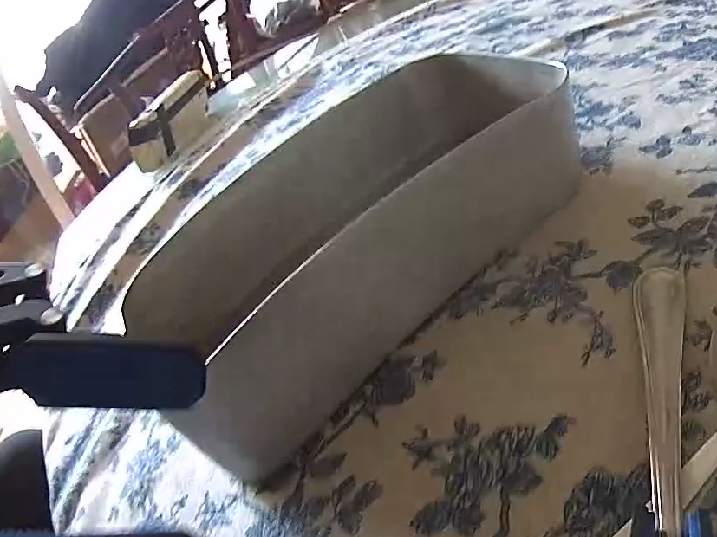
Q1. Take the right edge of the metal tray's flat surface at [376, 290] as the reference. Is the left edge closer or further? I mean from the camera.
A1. Closer

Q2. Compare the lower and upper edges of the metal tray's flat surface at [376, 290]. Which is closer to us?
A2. Upper

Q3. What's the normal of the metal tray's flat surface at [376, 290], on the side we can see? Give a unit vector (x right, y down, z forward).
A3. (0.49, 0.33, -0.81)

